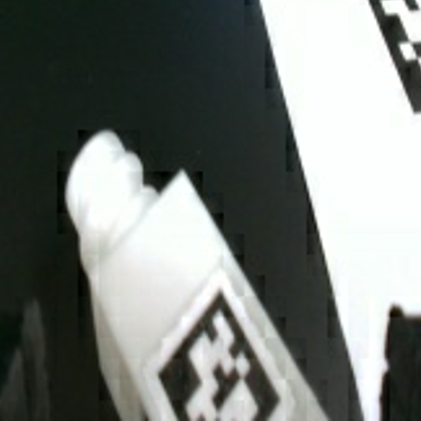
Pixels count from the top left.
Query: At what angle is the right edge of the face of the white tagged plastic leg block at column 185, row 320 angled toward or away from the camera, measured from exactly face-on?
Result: away by 3 degrees
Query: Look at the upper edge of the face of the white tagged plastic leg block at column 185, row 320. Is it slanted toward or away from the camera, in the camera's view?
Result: away
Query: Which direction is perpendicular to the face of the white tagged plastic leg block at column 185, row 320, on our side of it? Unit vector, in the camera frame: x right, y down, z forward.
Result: (0.09, -0.56, -0.82)
